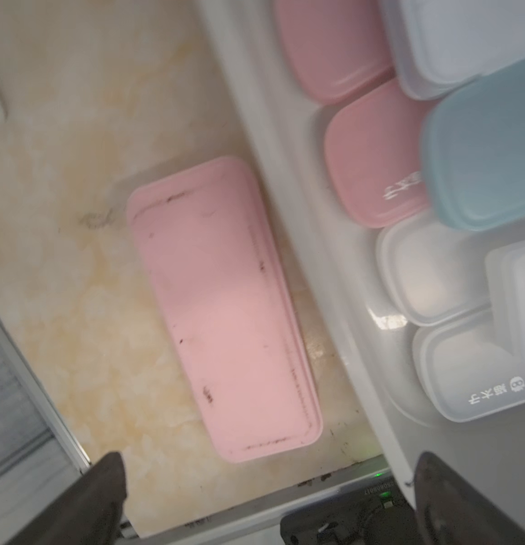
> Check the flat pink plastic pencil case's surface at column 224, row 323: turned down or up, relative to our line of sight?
Down.
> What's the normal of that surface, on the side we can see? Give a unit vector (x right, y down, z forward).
(-0.03, 0.19, -0.98)
